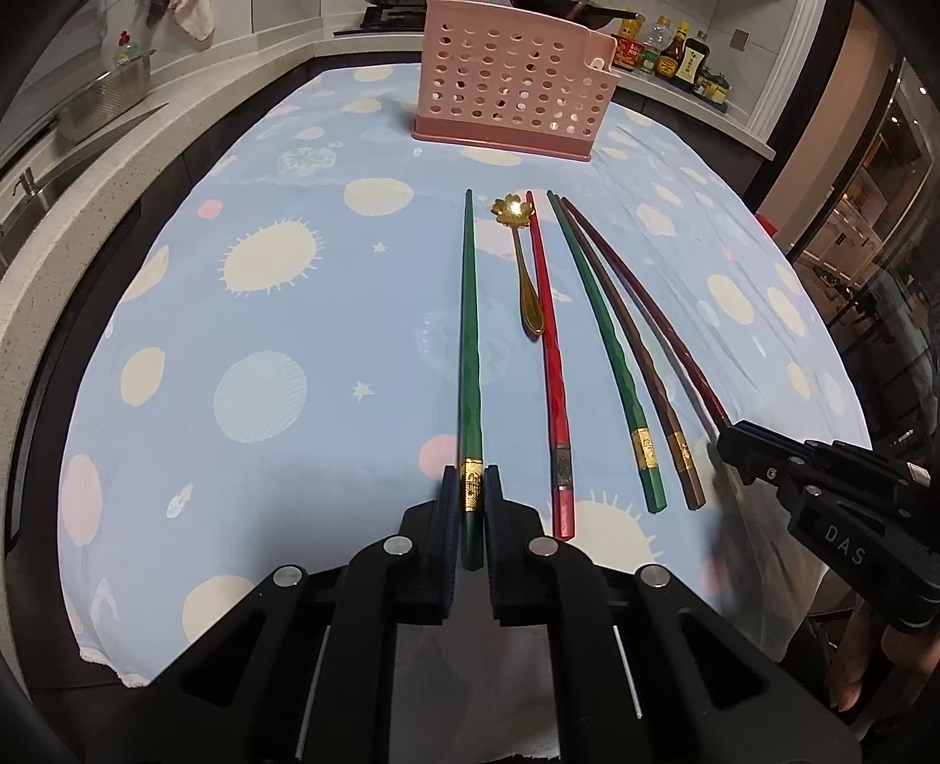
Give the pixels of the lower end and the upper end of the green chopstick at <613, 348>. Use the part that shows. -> <658, 512> and <548, 191>
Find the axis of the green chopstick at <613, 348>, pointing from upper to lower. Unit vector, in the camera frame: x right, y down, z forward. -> [0.08, 0.87, -0.49]
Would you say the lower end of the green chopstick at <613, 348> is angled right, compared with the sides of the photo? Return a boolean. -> true
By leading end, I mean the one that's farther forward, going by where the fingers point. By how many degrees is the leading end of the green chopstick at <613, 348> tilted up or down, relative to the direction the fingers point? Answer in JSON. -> {"direction": "up", "degrees": 45}
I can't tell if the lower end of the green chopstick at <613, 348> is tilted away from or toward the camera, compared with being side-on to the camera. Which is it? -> toward
